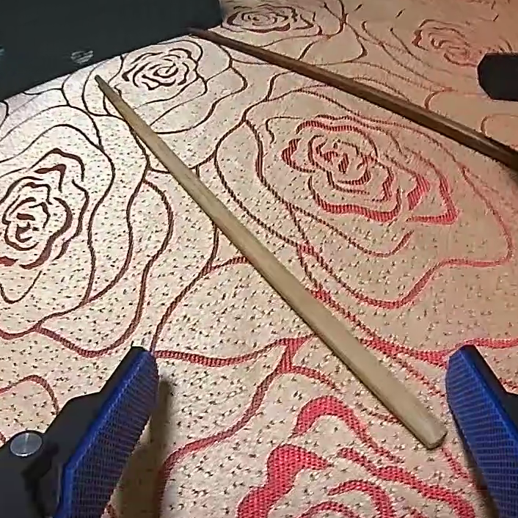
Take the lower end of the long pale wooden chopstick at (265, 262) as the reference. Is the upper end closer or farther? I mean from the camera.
Farther.
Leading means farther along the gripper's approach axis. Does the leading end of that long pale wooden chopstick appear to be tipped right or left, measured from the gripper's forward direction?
Left.
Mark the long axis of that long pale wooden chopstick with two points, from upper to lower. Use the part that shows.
(95, 78) and (443, 441)
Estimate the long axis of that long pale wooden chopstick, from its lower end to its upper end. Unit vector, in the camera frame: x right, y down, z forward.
x=-0.57, y=-0.60, z=0.57
